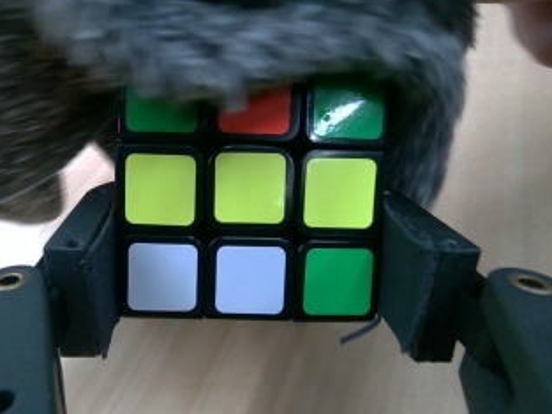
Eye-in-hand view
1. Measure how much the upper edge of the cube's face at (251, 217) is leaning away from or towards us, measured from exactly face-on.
7 degrees towards
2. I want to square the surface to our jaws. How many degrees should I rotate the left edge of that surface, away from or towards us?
turn it 2 degrees towards us
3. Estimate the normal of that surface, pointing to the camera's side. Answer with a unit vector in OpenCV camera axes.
[0.15, 0.09, -0.98]
